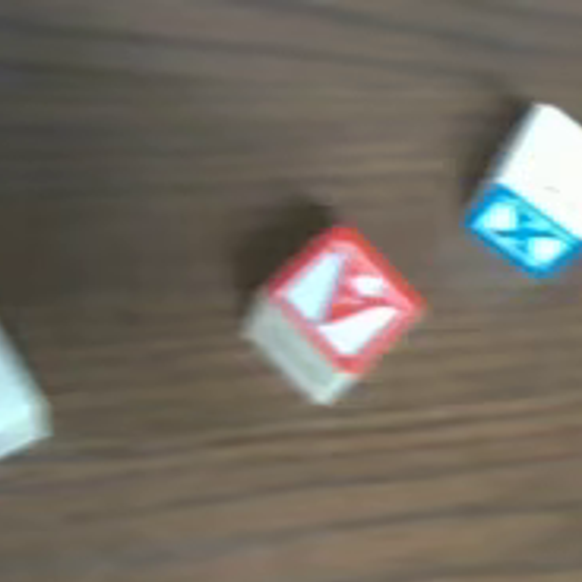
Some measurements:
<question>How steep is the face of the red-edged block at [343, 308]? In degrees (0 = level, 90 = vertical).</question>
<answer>1 degree</answer>
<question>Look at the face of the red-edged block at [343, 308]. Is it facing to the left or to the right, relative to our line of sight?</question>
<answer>right</answer>
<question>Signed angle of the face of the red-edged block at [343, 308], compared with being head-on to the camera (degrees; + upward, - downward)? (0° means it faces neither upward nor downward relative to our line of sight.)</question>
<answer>20</answer>
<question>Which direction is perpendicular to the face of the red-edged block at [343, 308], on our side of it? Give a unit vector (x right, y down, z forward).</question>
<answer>[0.20, -0.35, -0.92]</answer>
